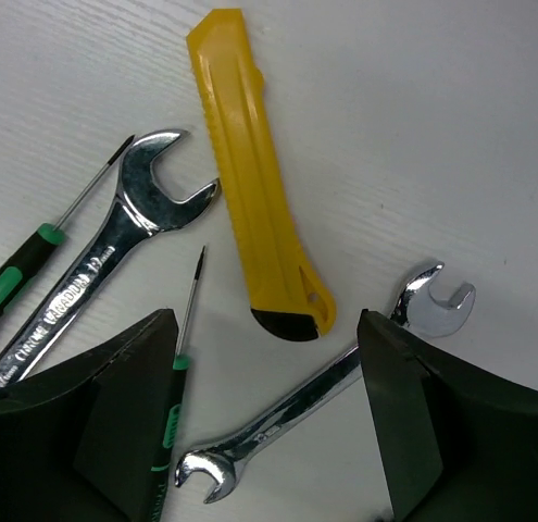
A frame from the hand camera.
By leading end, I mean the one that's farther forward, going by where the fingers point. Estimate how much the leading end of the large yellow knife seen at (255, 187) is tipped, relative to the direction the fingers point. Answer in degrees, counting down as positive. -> -50
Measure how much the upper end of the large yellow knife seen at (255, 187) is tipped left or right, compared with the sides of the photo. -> 15 degrees left
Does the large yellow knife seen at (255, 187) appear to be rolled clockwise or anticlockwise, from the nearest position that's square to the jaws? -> anticlockwise
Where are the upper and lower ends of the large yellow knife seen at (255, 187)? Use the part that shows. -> (209, 11) and (296, 343)
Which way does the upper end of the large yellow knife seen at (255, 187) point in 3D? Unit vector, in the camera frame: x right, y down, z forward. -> [-0.25, -0.95, -0.16]
